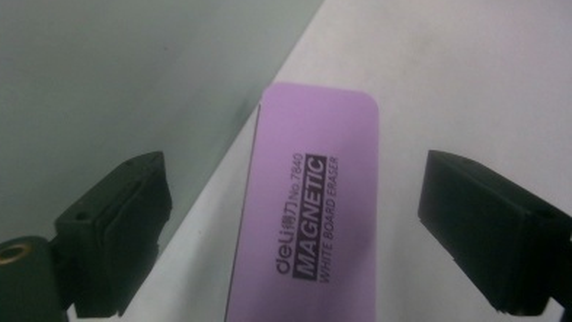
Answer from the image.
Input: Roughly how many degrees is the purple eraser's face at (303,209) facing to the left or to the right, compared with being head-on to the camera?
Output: Right by 7 degrees
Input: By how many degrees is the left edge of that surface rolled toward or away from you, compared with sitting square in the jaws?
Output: 0 degrees
